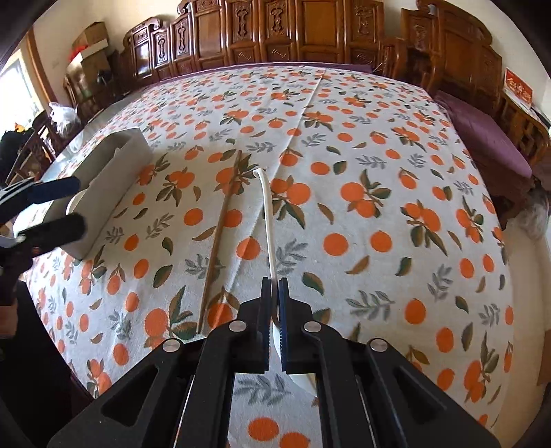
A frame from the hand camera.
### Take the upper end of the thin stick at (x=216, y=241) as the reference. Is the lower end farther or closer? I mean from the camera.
closer

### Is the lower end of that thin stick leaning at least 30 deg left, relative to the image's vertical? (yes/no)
no

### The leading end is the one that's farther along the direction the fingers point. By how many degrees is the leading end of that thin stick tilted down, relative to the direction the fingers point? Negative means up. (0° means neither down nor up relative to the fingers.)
-43

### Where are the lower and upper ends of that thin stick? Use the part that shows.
(x=199, y=333) and (x=241, y=150)

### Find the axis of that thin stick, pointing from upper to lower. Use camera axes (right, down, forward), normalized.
x=-0.07, y=0.82, z=-0.56

